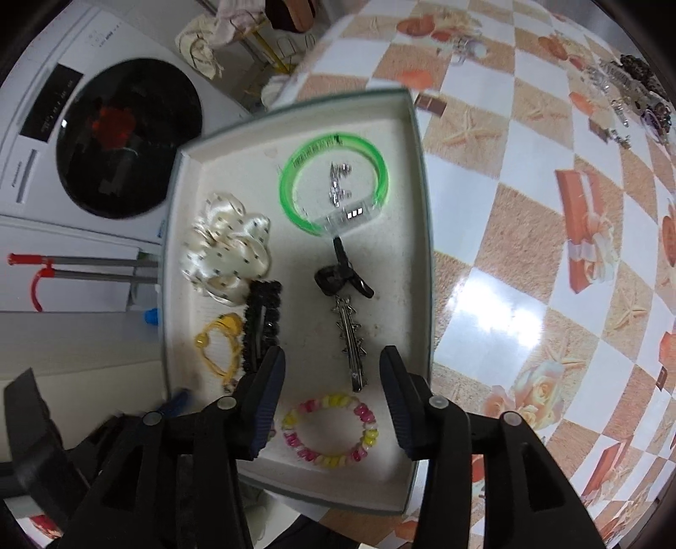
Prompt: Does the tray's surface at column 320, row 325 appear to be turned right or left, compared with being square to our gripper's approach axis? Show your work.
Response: Normal (right, down, forward): (-0.28, -0.09, -0.95)
Fingers: (-0.03, -0.20, 0.98)
Result: left

